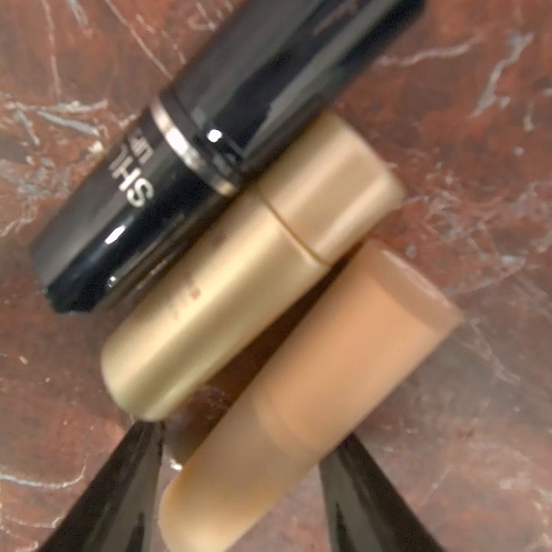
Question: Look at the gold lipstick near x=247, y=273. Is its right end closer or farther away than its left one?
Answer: closer

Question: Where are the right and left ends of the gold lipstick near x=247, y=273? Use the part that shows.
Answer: x=373, y=150 and x=114, y=401

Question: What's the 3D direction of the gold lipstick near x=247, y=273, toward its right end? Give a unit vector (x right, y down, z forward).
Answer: x=0.72, y=-0.63, z=-0.29

